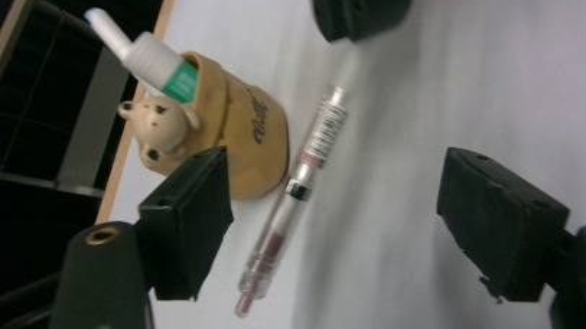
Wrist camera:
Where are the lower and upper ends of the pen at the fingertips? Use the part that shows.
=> x=239, y=316 and x=343, y=88
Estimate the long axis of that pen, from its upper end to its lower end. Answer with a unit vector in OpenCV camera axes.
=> x=-0.41, y=0.90, z=0.13
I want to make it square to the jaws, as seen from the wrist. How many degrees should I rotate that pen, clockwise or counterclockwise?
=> Turn it 25 deg CCW.
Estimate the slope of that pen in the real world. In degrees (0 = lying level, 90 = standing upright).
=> 5 deg.
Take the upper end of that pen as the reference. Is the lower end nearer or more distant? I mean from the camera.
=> More distant.
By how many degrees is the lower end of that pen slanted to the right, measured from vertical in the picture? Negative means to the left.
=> -25
